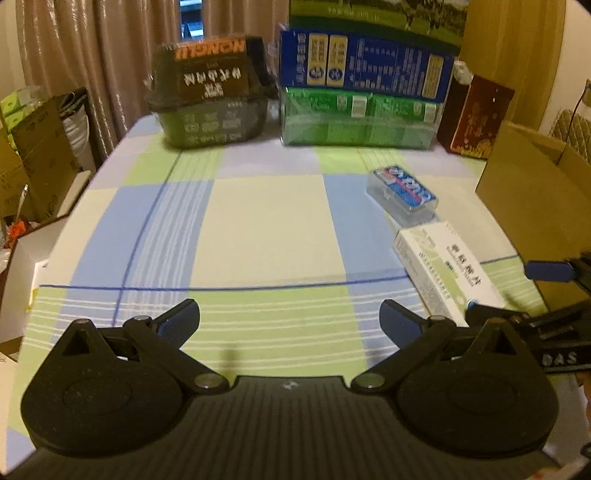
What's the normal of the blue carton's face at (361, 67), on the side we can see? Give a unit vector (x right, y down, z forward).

[0.10, 0.73, -0.68]

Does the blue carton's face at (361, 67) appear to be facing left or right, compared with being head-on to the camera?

Right.

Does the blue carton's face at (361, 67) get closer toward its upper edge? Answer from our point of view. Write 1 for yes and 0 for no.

1

